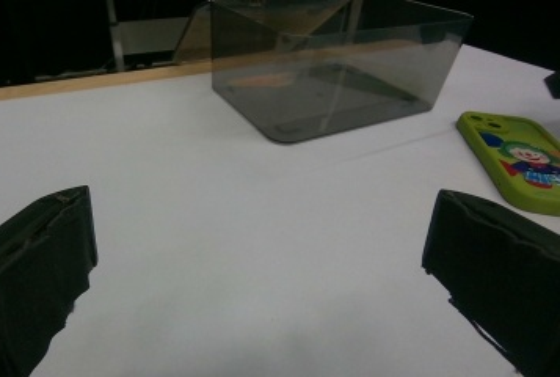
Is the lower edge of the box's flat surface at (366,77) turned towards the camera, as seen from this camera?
no
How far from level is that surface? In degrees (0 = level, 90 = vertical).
89°
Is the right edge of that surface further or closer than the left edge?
further
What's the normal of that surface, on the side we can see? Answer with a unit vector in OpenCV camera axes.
(0.53, 0.58, -0.62)
